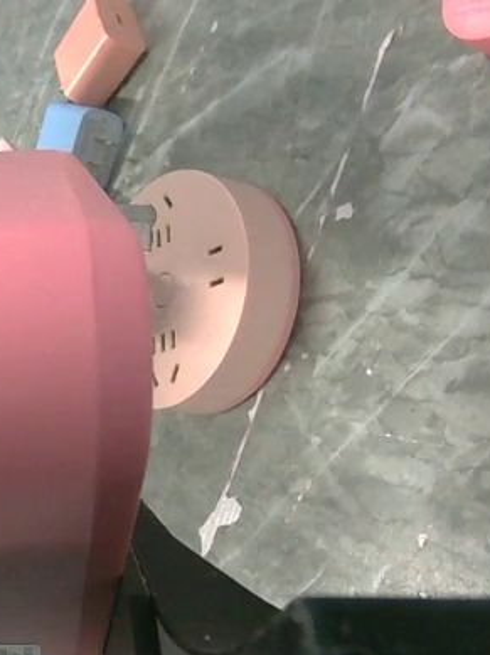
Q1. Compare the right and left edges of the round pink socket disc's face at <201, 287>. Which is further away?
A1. Left

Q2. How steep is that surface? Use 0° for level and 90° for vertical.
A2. 1 degree

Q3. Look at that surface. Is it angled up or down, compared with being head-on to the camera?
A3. Up

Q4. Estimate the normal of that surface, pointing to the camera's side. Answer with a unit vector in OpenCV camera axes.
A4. x=-0.70, y=-0.13, z=-0.71

